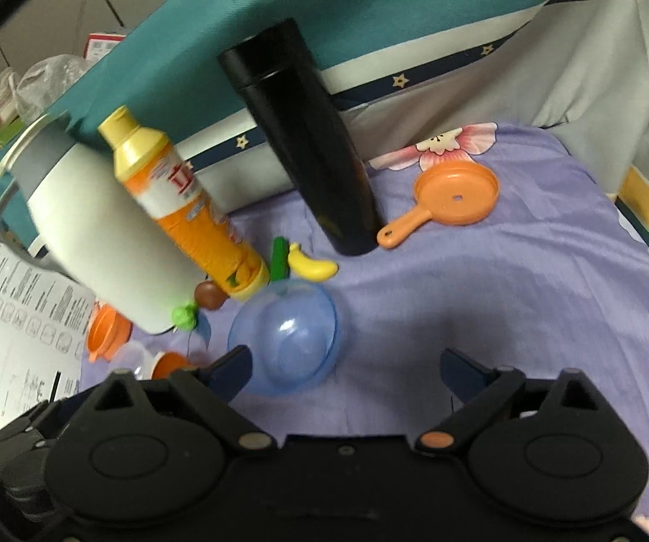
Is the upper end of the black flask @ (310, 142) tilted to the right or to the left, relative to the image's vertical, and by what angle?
28 degrees left
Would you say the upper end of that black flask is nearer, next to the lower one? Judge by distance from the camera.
yes
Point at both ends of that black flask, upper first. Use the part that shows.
(252, 36) and (366, 252)
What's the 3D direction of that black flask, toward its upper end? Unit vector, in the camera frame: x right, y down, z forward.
[-0.41, -0.60, -0.68]
